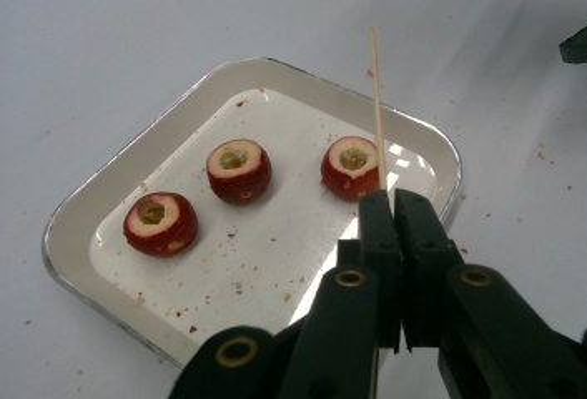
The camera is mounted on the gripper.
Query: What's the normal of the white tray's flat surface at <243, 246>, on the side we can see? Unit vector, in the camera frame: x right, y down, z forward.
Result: x=-0.12, y=-0.51, z=-0.85
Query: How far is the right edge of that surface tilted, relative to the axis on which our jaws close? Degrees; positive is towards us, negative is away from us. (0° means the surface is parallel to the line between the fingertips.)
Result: -1
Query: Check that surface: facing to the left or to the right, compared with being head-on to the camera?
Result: Left.
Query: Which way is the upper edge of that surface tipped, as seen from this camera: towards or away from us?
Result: Away.
